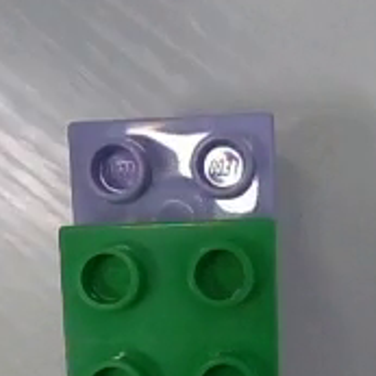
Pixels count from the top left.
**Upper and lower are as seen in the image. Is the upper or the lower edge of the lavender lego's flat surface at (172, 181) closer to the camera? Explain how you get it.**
Normal (right, down, forward): [-0.08, 0.15, -0.98]
Result: The upper edge

